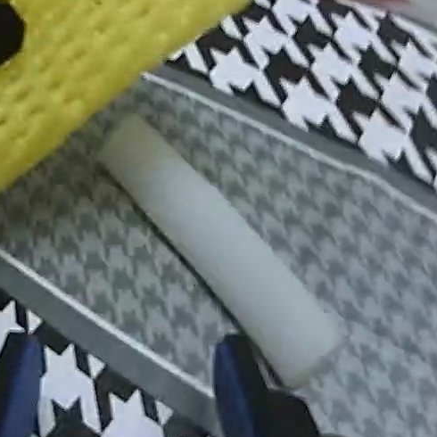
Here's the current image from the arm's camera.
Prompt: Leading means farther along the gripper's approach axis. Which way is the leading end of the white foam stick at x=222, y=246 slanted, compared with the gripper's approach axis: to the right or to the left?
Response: To the left.

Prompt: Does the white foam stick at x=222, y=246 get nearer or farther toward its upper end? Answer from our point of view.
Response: Farther.

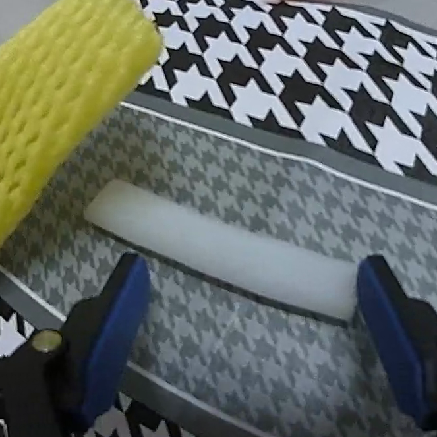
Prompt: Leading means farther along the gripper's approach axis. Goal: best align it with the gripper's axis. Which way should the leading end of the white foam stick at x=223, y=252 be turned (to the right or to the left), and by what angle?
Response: Turn it to the right by 67 degrees.

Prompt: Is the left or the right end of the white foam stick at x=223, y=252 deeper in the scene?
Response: The left end.

